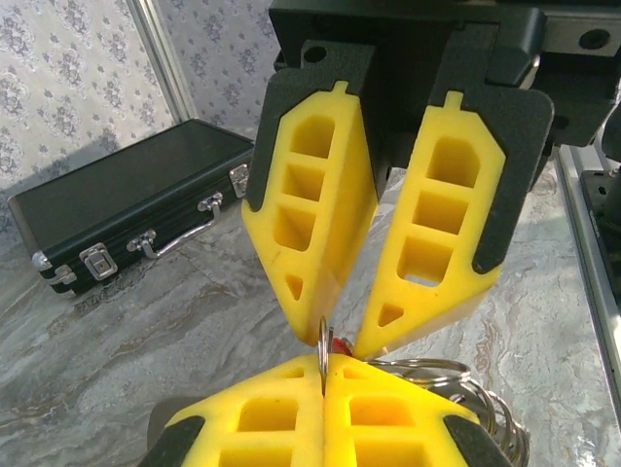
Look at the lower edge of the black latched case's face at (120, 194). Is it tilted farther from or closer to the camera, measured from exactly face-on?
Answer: closer
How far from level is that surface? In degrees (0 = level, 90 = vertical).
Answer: 1 degree
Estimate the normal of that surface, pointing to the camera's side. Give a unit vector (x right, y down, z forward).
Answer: x=-0.15, y=-0.77, z=-0.62
